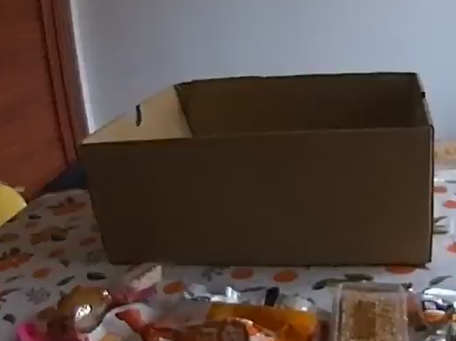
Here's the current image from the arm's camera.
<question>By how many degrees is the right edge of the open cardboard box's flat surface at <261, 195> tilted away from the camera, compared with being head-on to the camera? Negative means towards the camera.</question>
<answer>-13</answer>
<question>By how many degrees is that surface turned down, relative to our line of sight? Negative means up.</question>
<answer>27</answer>
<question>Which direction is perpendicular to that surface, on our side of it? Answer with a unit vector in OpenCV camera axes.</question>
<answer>(-0.26, 0.40, -0.88)</answer>
